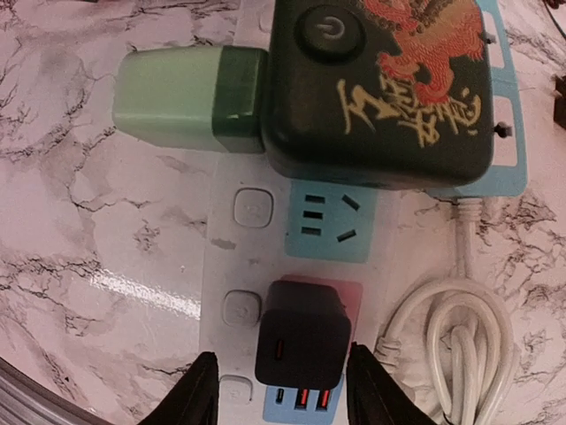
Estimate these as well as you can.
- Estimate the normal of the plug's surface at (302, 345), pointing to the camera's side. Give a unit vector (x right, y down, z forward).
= (-0.01, -0.09, -1.00)
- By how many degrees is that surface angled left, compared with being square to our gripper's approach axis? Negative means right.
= 2
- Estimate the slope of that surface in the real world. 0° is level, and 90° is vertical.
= 7 deg
